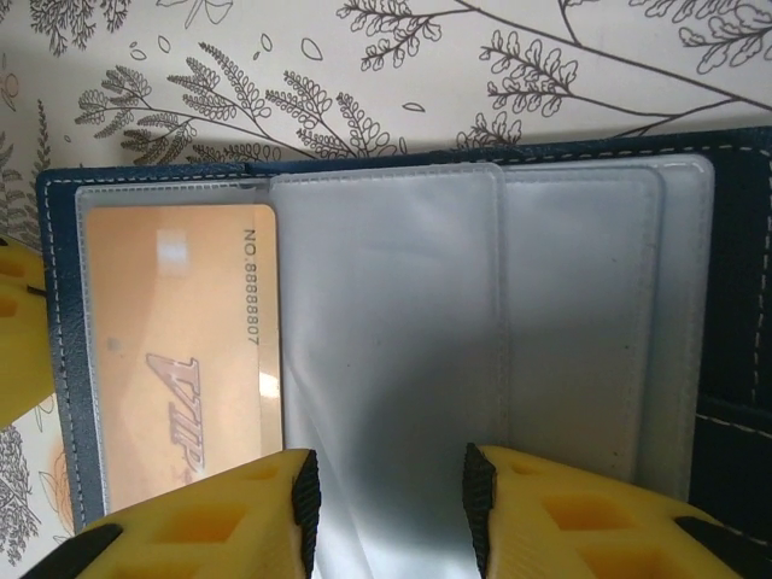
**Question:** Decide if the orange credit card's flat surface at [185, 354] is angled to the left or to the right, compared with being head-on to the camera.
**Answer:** To the left.

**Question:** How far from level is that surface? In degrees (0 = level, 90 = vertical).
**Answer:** 6 degrees.

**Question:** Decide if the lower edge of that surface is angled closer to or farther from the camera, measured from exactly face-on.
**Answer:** Farther from the camera.

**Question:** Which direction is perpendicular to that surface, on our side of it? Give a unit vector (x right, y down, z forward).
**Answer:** x=-0.34, y=0.13, z=-0.93

